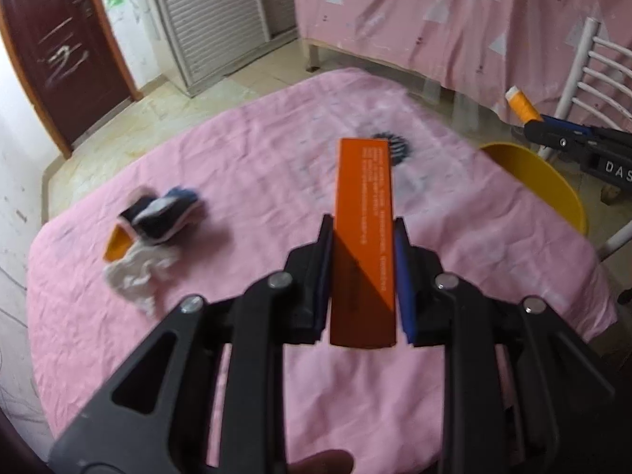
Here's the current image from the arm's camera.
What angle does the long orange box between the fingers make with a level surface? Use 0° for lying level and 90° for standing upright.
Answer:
7°
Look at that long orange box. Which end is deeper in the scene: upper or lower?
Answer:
The upper end
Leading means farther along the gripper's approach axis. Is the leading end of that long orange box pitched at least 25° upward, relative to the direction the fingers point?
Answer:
Yep
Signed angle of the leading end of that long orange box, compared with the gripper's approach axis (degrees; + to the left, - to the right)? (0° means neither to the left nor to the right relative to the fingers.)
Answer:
0
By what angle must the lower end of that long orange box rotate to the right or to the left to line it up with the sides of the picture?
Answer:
0°
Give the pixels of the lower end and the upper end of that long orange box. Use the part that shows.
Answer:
(x=362, y=349) and (x=363, y=138)
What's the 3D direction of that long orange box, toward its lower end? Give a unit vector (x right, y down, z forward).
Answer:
[-0.08, 0.92, -0.38]
